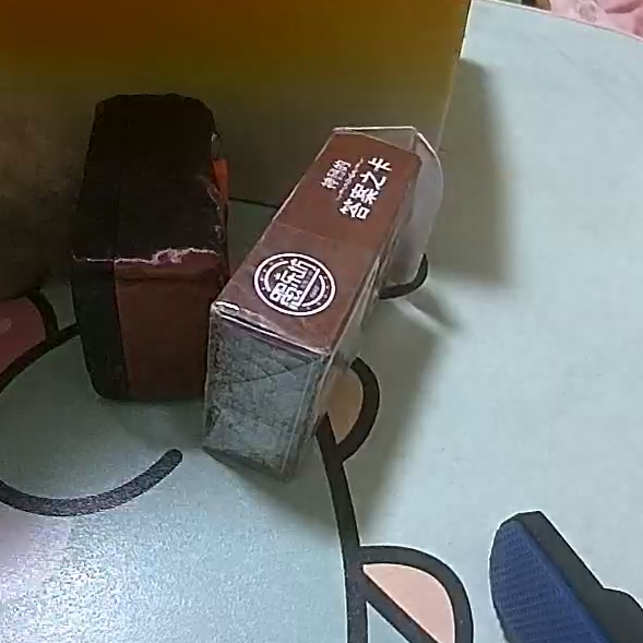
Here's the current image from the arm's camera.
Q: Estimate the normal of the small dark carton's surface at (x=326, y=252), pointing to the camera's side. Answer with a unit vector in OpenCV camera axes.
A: x=0.16, y=-0.62, z=-0.77
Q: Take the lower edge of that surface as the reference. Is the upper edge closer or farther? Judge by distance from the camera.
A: farther
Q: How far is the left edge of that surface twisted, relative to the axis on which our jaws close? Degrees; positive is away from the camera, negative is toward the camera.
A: -1
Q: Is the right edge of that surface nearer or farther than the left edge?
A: farther
